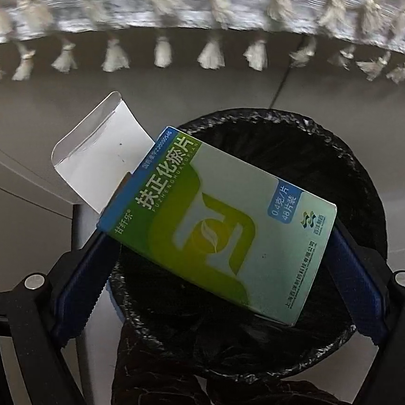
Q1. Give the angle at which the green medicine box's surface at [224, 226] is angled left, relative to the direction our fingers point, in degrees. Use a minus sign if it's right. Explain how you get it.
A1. Normal (right, down, forward): (0.09, -0.31, -0.95)
Fingers: (0.04, -0.44, 0.90)
Result: -10

